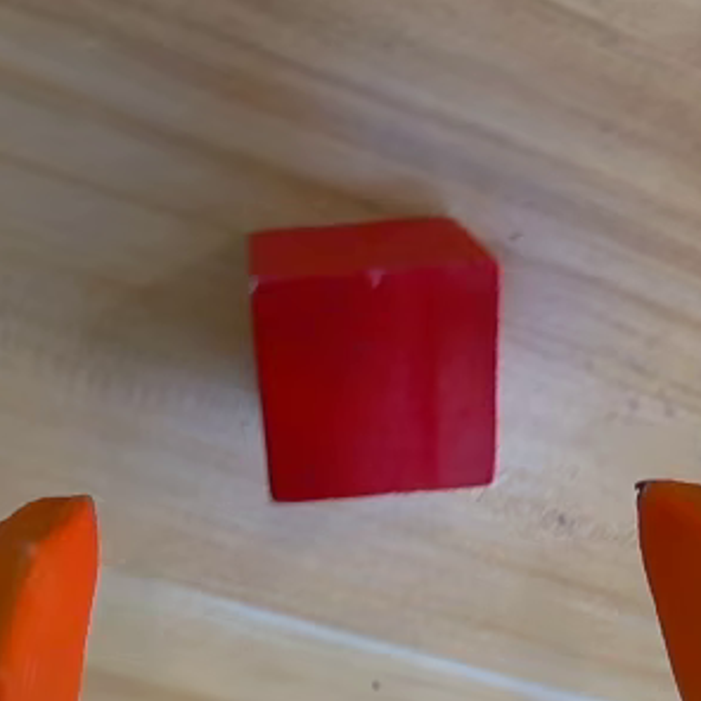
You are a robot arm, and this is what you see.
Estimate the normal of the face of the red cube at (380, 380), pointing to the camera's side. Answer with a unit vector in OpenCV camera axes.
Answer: (0.12, 0.30, -0.95)
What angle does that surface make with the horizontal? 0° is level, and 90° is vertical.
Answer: 1°.
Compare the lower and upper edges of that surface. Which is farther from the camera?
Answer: Lower.
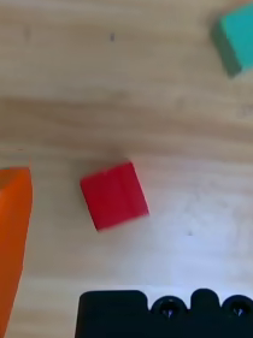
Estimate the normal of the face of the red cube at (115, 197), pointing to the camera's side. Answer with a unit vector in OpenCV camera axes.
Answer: (-0.01, 0.01, -1.00)
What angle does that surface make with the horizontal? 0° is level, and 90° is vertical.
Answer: 1°.
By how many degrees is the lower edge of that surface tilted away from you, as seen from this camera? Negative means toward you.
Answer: 4
